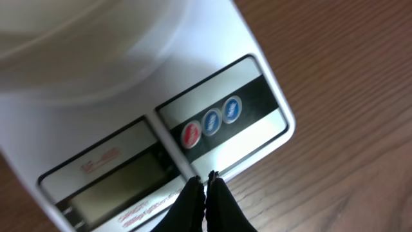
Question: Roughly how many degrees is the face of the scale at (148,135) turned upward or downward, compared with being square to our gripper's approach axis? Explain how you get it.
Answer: Normal (right, down, forward): [0.16, 0.06, -0.98]
Fingers: [0.01, -0.44, 0.90]
Result: up by 23 degrees

